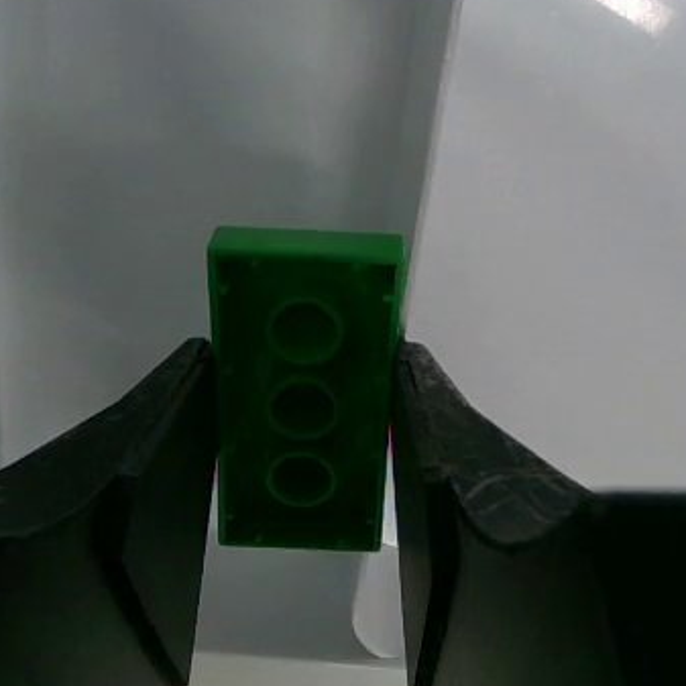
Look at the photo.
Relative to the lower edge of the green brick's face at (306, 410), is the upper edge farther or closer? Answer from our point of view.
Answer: closer
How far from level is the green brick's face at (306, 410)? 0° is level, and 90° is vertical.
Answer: 3 degrees
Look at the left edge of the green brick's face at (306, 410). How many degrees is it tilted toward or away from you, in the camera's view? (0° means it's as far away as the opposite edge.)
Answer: 6 degrees away
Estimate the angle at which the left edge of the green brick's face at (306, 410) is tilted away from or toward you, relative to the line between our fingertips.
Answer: 2 degrees away
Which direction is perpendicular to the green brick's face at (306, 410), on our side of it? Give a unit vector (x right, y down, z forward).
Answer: (-0.04, 0.48, -0.88)
